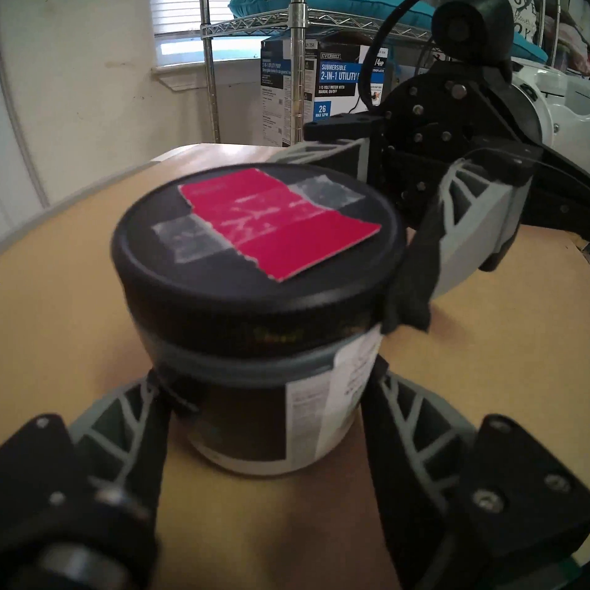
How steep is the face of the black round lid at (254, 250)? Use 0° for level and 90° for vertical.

4°

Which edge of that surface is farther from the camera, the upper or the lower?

upper

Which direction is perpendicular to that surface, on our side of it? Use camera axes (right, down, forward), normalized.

[0.07, -0.71, -0.70]

